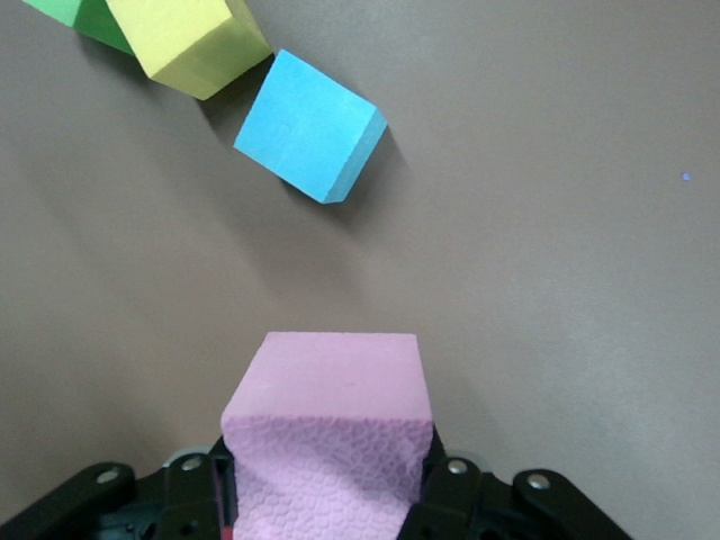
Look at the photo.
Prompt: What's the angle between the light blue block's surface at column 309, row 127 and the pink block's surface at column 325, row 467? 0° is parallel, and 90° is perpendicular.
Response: 9 degrees.

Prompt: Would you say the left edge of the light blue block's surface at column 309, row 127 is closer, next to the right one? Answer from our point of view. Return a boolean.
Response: False

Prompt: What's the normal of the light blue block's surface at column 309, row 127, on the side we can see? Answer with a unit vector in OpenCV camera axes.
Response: (-0.16, 0.18, -0.97)

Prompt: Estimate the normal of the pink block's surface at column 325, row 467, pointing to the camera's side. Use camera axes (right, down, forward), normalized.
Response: (-0.04, 0.27, -0.96)

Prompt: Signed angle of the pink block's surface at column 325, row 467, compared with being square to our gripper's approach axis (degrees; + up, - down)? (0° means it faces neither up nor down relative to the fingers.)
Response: -11

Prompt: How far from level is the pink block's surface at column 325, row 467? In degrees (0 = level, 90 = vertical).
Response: 9 degrees.

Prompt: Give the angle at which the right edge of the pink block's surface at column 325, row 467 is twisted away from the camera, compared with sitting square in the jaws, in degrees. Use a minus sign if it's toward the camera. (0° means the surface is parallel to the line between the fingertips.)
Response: -2

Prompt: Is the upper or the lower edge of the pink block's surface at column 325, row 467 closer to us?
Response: The upper edge.

